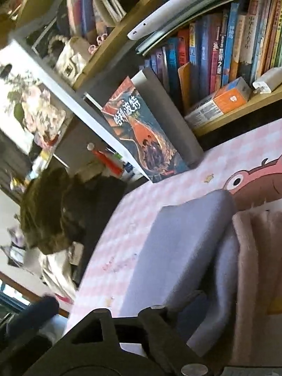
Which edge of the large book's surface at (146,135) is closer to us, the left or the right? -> right
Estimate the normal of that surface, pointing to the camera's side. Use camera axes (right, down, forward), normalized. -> [-0.66, 0.64, -0.40]
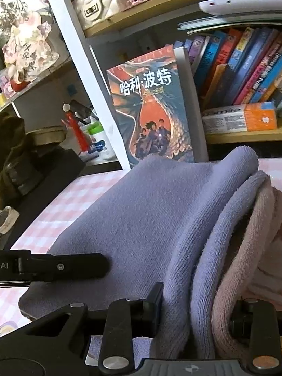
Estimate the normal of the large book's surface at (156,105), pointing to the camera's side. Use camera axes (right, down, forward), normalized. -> [-0.66, 0.40, -0.63]
